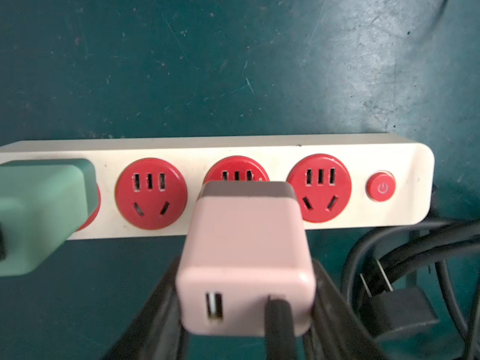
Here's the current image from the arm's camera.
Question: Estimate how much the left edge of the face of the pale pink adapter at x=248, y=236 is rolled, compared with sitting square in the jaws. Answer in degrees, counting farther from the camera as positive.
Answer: -1

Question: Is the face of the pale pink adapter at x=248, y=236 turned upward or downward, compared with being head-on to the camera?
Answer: Up.

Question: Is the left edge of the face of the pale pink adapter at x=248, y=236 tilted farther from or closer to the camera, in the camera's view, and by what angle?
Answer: Closer by 2°.

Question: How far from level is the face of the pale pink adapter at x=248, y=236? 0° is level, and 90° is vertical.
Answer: 71°.

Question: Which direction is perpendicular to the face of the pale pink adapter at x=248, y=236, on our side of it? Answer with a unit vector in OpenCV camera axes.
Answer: (0.00, -0.79, -0.61)

